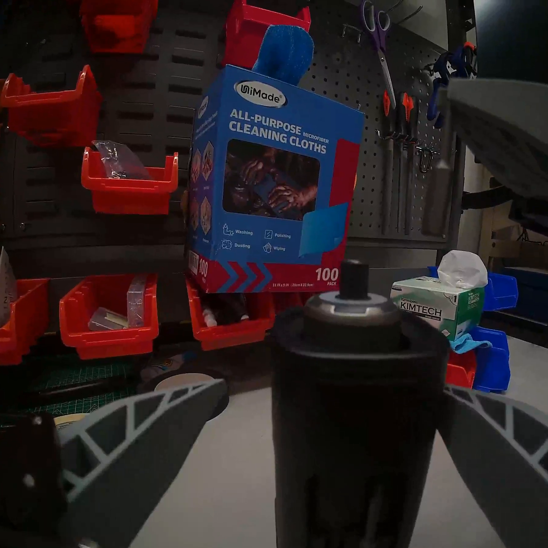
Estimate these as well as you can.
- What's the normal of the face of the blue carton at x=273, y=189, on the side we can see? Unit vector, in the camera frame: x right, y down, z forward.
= (0.40, 0.20, -0.89)
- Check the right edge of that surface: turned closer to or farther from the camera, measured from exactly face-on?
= Farther
